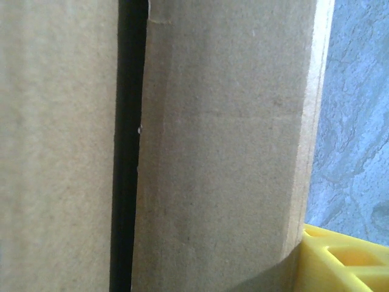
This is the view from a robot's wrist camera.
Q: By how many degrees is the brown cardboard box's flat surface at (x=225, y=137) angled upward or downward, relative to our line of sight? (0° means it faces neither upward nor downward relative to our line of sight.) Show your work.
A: Normal (right, down, forward): x=-0.15, y=0.07, z=-0.99
Result: 2° down.
